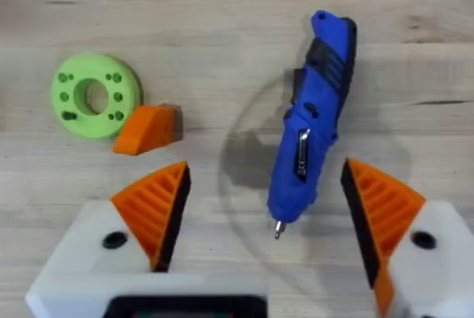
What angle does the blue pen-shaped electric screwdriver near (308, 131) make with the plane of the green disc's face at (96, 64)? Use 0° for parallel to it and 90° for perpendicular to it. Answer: 3 degrees
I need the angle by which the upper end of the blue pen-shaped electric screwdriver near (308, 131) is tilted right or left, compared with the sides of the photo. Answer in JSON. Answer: {"direction": "right", "degrees": 16}
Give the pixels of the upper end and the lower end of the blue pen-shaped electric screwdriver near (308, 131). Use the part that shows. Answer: (342, 15) and (277, 239)
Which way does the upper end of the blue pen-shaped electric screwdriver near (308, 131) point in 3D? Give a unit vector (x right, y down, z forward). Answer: [0.25, -0.96, -0.14]
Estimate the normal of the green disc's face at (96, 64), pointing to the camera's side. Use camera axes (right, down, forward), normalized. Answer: [-0.14, 0.17, -0.98]
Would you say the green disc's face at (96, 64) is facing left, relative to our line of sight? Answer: yes
